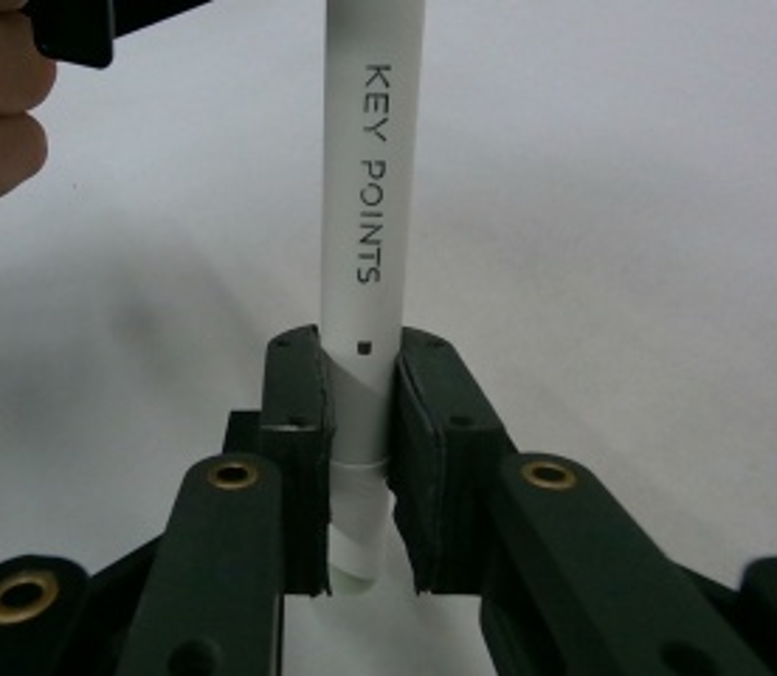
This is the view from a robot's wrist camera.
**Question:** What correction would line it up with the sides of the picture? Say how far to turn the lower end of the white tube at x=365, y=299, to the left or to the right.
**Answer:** turn it right by 3 degrees

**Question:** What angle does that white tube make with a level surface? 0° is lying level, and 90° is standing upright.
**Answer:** 67 degrees

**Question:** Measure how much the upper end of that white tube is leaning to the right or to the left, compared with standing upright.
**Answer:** right by 16 degrees

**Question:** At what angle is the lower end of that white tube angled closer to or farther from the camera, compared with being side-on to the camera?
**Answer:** farther by 28 degrees

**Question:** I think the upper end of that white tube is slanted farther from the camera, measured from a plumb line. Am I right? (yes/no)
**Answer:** yes

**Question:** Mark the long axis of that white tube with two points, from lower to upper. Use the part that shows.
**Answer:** x=352, y=580 and x=378, y=1

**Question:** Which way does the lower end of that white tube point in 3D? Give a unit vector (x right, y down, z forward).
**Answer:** [-0.06, 0.90, 0.44]

